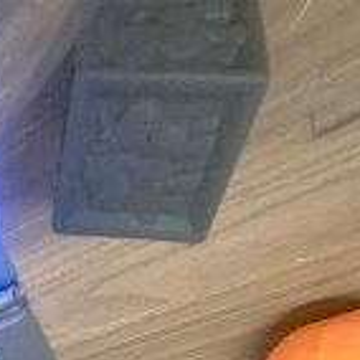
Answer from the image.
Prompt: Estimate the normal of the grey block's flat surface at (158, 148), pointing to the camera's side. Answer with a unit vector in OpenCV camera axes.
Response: (0.03, 0.58, -0.81)

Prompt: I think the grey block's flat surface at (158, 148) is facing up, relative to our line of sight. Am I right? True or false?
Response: False

